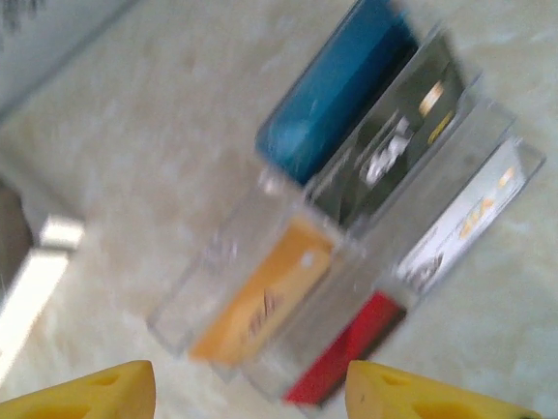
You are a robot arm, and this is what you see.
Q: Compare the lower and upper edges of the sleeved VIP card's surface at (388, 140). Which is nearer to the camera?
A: Upper.
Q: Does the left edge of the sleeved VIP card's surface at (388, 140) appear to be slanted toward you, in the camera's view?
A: Yes.
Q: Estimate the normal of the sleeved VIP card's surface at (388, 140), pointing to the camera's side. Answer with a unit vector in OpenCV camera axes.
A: (0.50, 0.44, -0.75)
